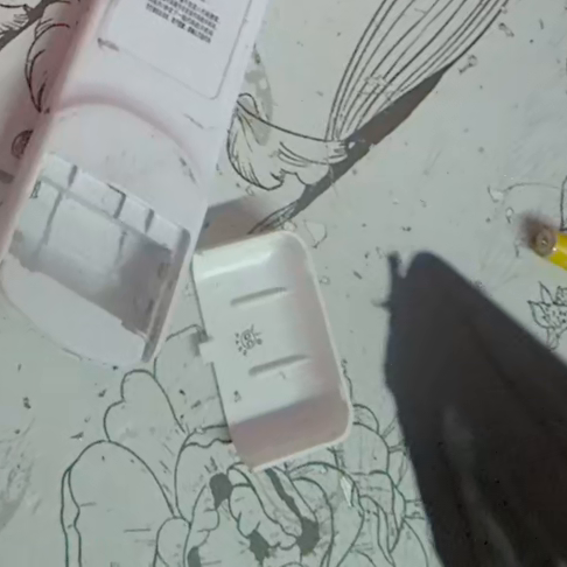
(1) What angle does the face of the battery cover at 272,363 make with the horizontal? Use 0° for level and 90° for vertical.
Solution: 3°
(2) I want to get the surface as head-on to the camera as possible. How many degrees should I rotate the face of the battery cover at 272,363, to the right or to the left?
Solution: turn it 25° to the left
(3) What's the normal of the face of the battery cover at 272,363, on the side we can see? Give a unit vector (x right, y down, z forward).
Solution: [0.44, 0.04, -0.90]
